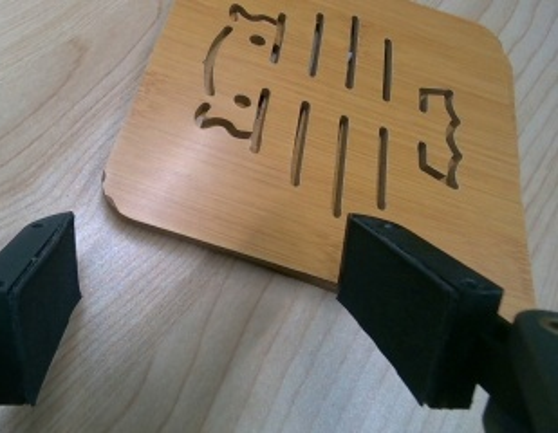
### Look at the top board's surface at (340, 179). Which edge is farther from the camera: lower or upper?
Upper

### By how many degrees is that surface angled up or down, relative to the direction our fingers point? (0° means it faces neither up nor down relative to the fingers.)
41 degrees up

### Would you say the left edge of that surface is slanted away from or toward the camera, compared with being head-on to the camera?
Toward

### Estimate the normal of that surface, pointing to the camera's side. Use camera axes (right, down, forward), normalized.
(0.38, -0.39, -0.84)

